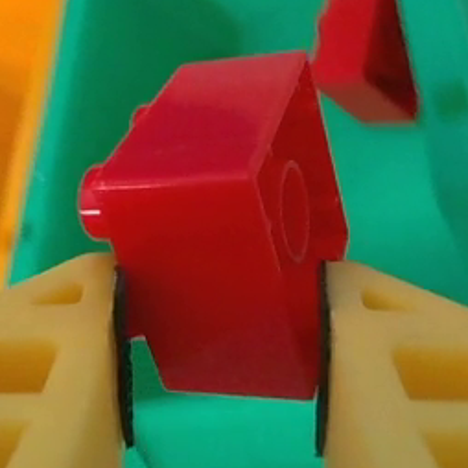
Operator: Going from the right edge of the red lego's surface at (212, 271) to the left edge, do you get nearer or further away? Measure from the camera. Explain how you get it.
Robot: Normal (right, down, forward): [-0.20, 0.61, -0.77]
Result: Further away.
